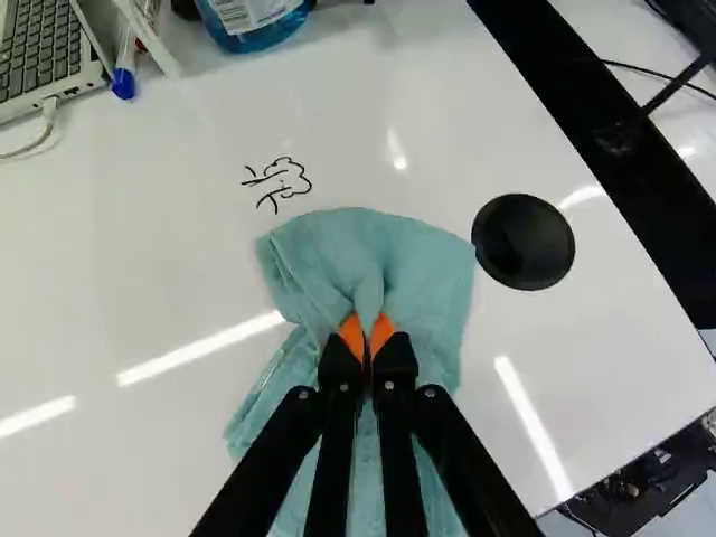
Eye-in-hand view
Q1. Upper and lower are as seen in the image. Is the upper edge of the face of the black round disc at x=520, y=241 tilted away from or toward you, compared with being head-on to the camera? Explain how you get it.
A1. Normal (right, down, forward): [-0.04, -0.28, -0.96]
Result: away from me

